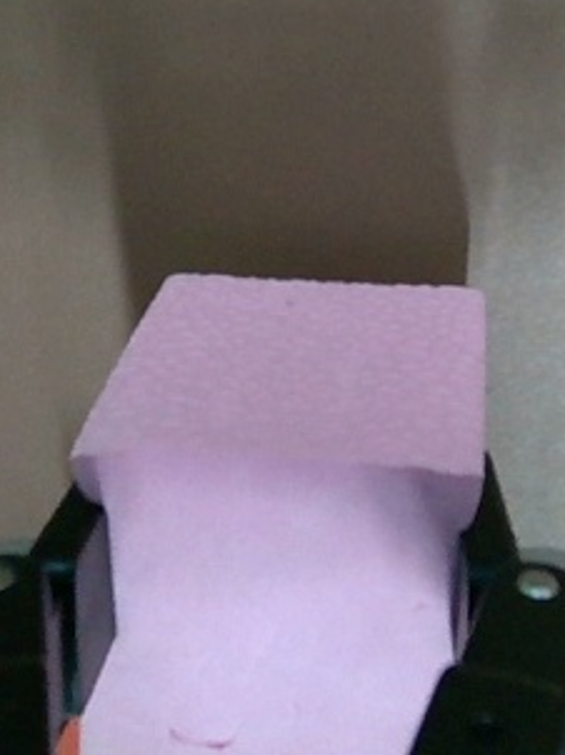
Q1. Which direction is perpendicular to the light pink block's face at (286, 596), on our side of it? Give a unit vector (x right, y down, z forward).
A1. x=-0.16, y=0.44, z=-0.88

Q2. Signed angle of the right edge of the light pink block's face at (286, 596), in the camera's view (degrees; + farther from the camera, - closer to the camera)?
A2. -11

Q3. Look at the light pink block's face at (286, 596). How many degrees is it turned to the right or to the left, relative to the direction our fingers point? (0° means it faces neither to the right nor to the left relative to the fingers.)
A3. 6° to the left

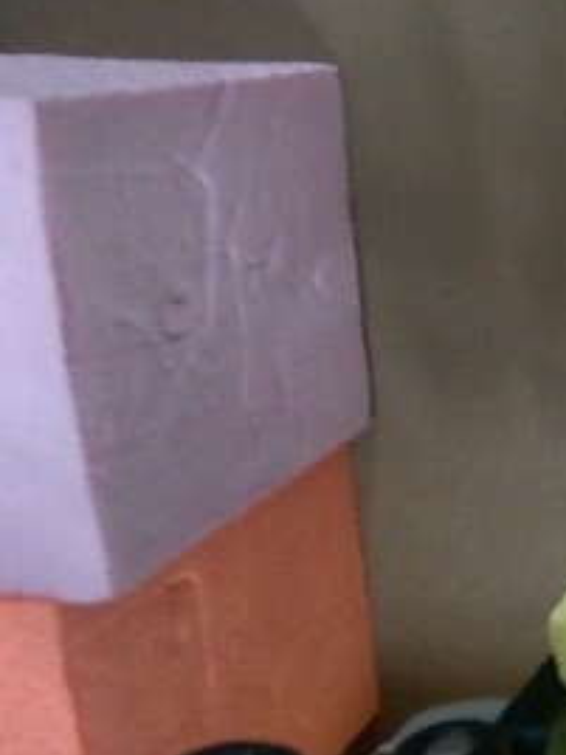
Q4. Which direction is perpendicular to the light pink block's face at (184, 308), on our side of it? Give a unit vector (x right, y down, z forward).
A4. x=0.82, y=0.08, z=-0.56

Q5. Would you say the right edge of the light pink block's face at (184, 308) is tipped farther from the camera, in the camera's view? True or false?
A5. true

